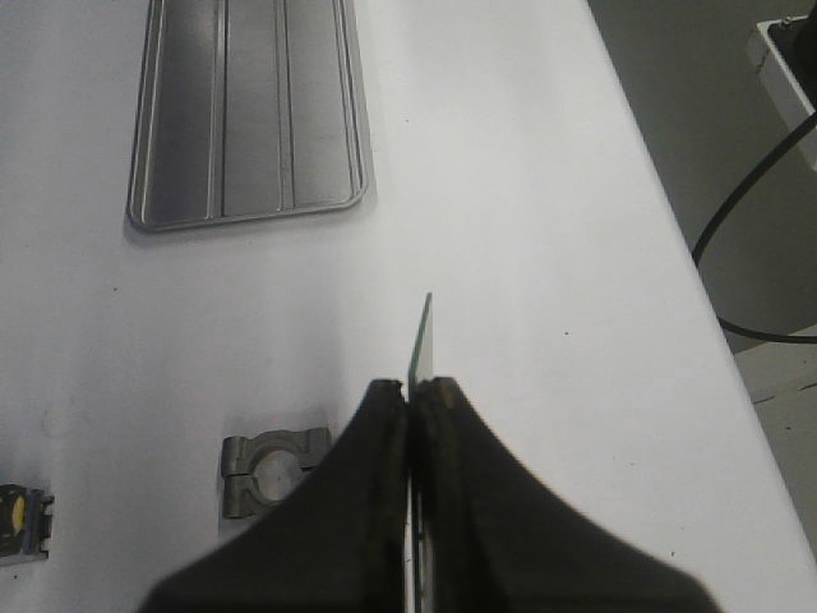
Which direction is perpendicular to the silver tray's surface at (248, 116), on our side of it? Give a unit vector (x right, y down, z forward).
x=-0.04, y=-0.44, z=-0.90
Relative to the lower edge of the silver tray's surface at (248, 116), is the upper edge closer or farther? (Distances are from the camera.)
farther
